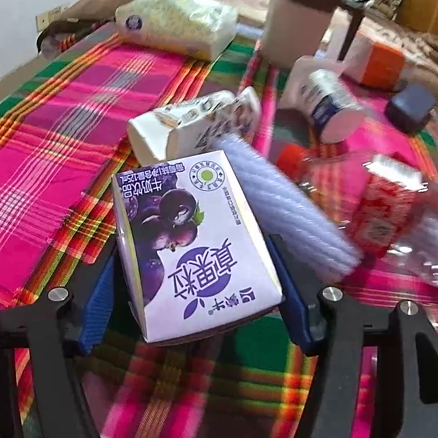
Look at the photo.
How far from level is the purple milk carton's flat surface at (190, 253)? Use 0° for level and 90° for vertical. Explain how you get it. Normal (right, down, forward): (0.12, -0.38, -0.92)
Up: (0.17, -0.53, -0.83)
Result: 10°
